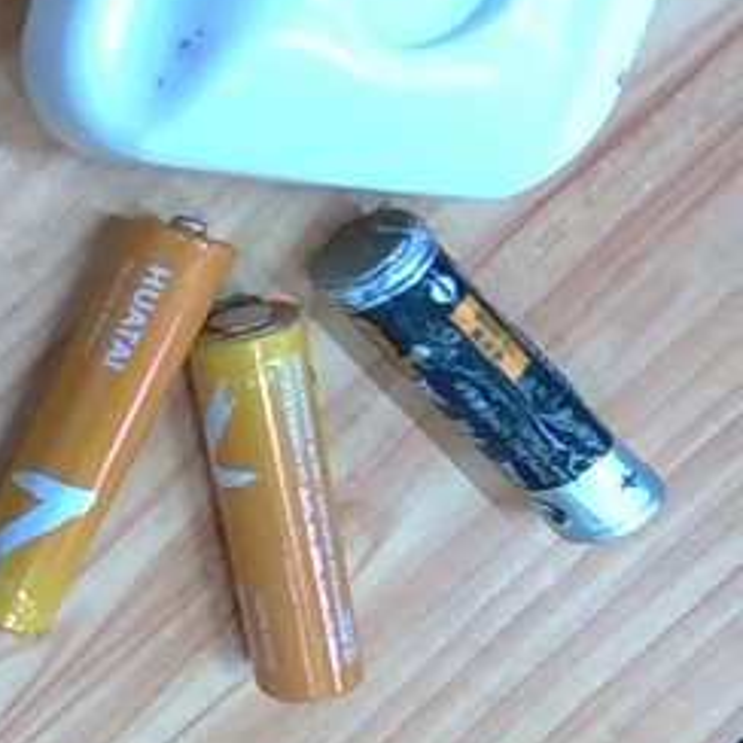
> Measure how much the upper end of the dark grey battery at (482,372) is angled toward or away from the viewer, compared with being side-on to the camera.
Toward the viewer by 36 degrees
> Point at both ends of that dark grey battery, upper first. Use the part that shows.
(346,224) and (631,531)
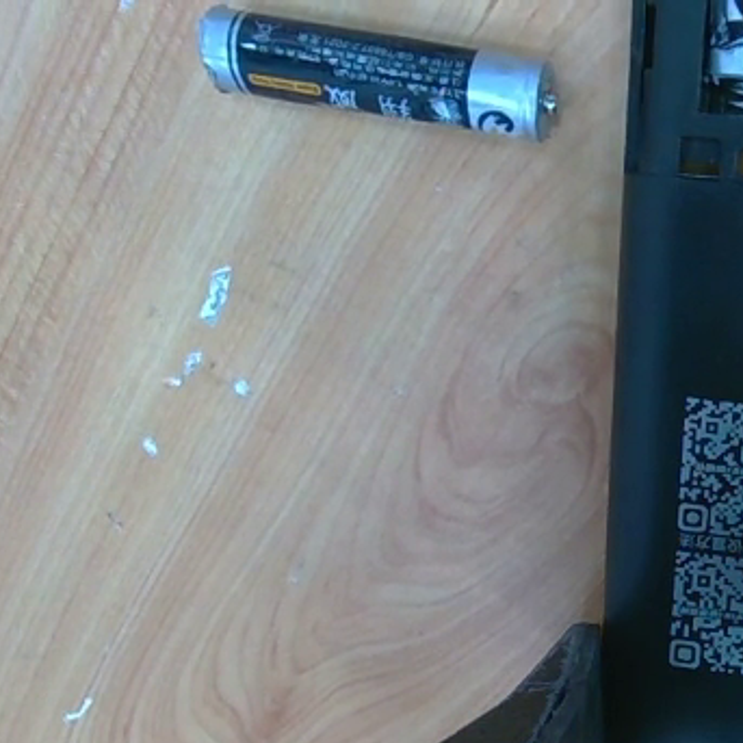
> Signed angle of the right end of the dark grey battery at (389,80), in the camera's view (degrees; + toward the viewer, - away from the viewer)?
20
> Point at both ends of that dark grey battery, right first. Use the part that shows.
(555,100) and (202,57)
